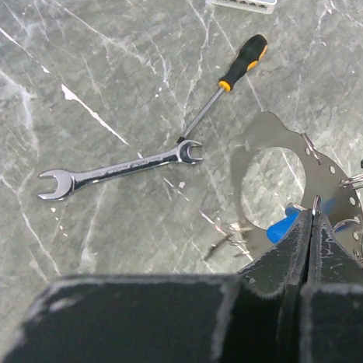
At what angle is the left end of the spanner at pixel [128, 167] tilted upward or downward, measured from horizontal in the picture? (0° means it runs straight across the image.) 14° down
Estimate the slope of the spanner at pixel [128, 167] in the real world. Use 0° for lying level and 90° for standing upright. 0°
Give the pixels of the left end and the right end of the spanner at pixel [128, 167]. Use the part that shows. [36, 190] and [202, 149]
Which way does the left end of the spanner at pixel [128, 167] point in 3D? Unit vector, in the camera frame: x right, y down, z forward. (-0.95, 0.29, -0.09)
